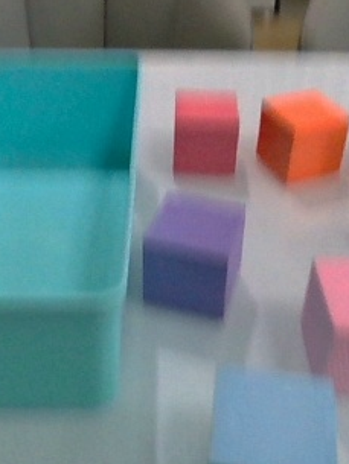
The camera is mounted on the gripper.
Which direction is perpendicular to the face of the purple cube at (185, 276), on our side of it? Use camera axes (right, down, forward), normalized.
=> x=-0.27, y=0.60, z=-0.75
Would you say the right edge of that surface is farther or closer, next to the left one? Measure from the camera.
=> Closer
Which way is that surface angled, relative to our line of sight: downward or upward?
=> Downward
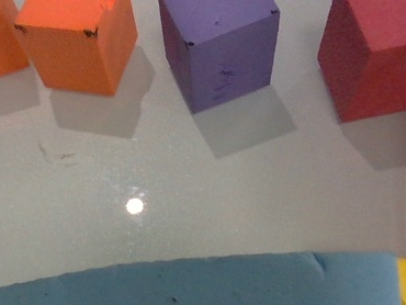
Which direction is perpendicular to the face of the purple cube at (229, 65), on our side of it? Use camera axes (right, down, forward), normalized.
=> x=0.36, y=0.77, z=-0.53
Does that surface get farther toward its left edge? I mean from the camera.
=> No
